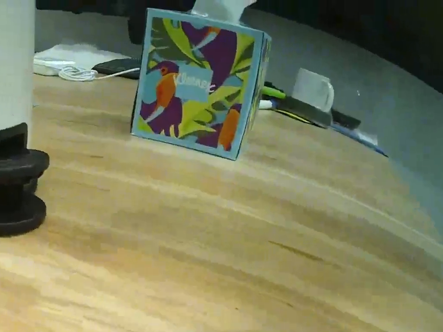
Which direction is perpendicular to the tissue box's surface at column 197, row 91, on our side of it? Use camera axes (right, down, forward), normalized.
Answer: [-0.15, 0.20, -0.97]
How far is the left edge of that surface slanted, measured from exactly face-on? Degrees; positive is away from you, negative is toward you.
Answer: 11
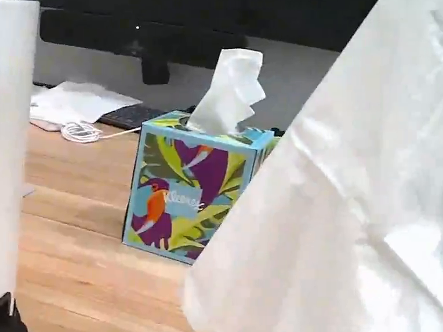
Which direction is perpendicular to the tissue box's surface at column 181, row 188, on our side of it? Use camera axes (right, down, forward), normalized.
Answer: [-0.20, 0.20, -0.96]
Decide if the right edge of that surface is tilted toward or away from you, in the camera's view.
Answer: Toward me.
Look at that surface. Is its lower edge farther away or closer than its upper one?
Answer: Farther away.
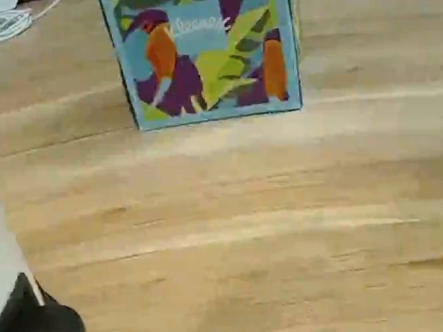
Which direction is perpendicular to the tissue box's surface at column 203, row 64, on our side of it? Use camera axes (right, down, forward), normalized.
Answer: [-0.10, 0.45, -0.89]
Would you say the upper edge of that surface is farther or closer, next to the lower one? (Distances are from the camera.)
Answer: Closer.
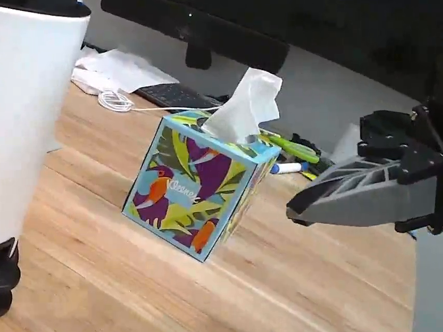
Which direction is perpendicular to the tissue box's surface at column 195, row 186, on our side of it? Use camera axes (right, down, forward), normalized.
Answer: [-0.29, 0.18, -0.94]
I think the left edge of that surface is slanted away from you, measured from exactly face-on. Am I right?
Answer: Yes.
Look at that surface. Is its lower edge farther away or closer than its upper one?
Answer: Farther away.
